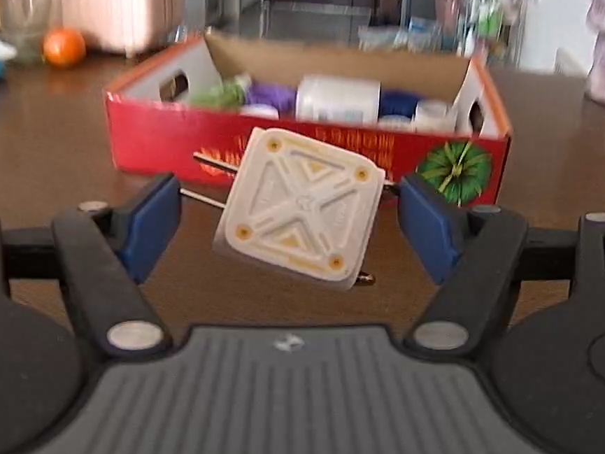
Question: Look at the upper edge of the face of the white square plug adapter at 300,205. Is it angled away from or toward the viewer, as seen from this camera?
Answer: Away from the viewer

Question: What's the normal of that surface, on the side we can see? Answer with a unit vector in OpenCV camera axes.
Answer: x=0.07, y=-0.37, z=-0.93

